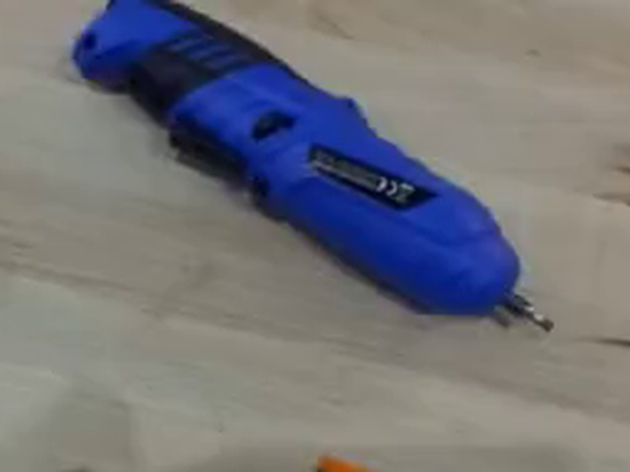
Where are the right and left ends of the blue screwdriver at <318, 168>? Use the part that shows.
<547, 331> and <96, 9>
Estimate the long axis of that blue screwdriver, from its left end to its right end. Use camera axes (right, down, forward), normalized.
[0.80, 0.60, -0.02]
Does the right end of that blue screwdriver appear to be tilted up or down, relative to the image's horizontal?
down
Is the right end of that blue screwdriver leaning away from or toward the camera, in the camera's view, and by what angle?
4 deg toward
